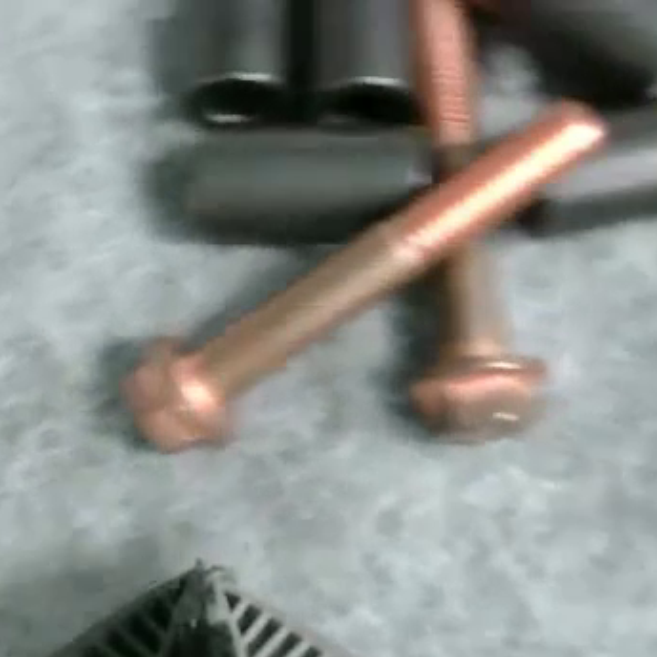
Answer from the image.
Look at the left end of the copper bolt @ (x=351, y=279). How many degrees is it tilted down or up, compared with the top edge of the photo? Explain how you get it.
Ends: left (x=137, y=426); right (x=596, y=112)
Result: 34 degrees down
